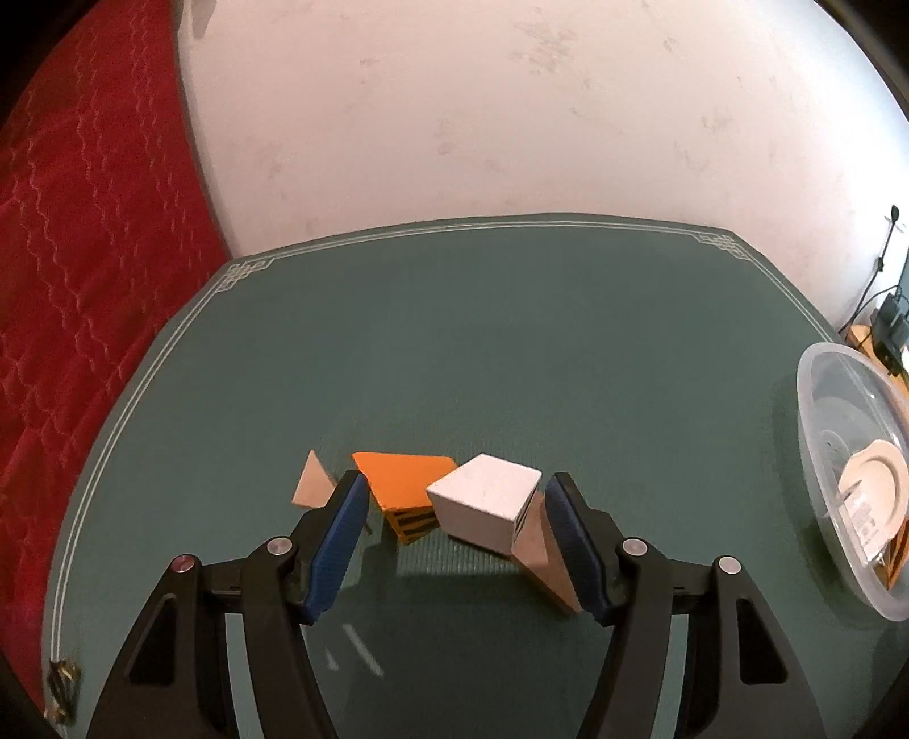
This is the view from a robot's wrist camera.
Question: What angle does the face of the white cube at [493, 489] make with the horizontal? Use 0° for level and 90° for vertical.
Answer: 23°.

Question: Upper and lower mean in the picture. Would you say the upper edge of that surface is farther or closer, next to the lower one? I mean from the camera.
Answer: Farther.

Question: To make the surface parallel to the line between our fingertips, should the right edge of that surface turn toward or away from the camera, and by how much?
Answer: Turn it 2° toward the camera.

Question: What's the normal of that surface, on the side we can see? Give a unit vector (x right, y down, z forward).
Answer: (0.05, -0.92, -0.39)

